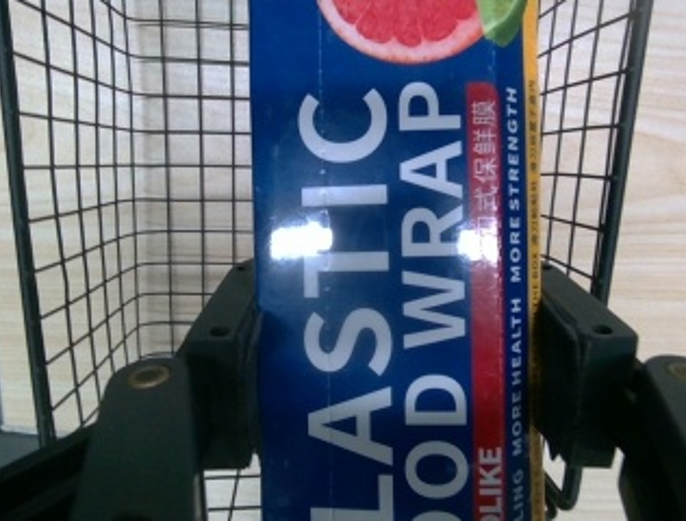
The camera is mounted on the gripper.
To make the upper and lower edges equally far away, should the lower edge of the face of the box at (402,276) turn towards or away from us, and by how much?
Turn it 5 deg towards us.
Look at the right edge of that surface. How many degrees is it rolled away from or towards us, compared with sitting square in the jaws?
2 deg towards.
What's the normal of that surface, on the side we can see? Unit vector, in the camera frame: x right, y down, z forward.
x=-0.05, y=0.05, z=-1.00
